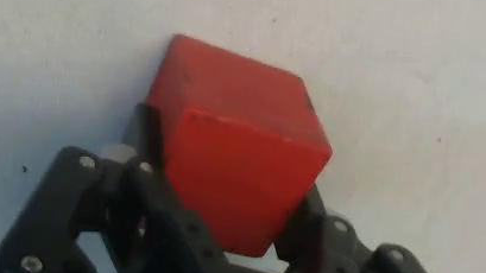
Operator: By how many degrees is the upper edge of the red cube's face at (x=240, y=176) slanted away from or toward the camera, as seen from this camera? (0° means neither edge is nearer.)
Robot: 35 degrees toward the camera
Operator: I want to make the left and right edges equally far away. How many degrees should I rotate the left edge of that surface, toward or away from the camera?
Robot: Turn it 6 degrees away from the camera
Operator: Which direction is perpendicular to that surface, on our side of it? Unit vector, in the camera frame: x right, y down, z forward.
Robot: (0.09, 0.53, -0.84)
